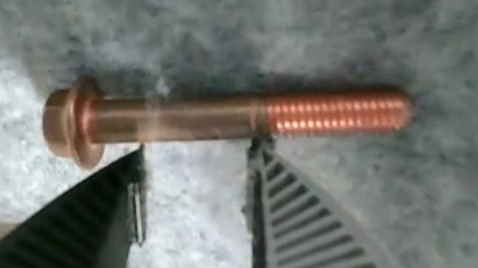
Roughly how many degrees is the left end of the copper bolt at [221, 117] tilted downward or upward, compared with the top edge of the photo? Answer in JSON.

{"direction": "down", "degrees": 3}

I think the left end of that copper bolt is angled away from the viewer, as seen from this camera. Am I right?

yes

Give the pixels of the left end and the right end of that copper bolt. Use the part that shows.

[43, 128] and [412, 107]

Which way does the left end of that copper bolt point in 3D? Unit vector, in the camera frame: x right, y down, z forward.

x=-0.99, y=0.05, z=0.14

